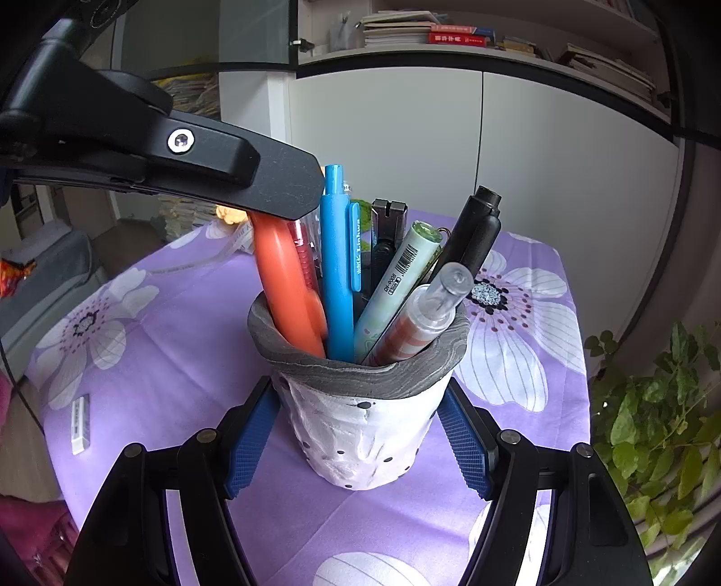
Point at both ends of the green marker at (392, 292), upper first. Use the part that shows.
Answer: (432, 226) and (350, 357)
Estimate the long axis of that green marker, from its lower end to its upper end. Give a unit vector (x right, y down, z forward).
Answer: x=0.43, y=-0.77, z=-0.48
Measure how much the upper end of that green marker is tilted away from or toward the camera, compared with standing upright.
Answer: 6 degrees away
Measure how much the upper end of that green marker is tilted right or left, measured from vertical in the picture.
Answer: 32 degrees right
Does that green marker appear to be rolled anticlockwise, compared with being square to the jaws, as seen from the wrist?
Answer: no
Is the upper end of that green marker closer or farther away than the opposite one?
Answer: closer
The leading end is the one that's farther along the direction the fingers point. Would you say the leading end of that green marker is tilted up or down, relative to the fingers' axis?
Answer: down
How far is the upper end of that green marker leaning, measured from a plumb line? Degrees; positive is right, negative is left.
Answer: 25
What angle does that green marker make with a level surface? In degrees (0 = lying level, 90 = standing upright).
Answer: 64 degrees
